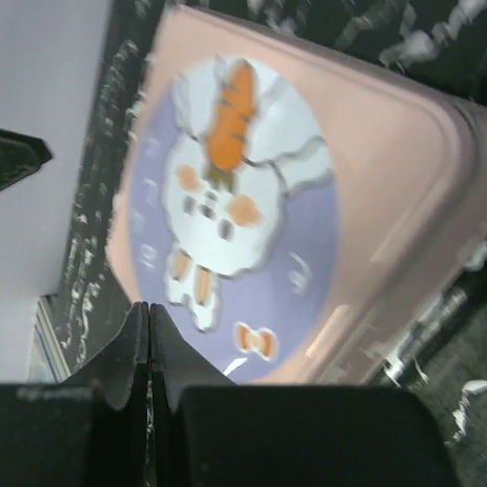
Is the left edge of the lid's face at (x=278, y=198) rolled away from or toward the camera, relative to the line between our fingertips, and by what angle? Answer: Away by 58 deg
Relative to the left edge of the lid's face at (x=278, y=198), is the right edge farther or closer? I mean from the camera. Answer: Closer
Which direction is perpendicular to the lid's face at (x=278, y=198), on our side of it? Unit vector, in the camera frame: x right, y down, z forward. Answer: x=-0.72, y=0.04, z=-0.69
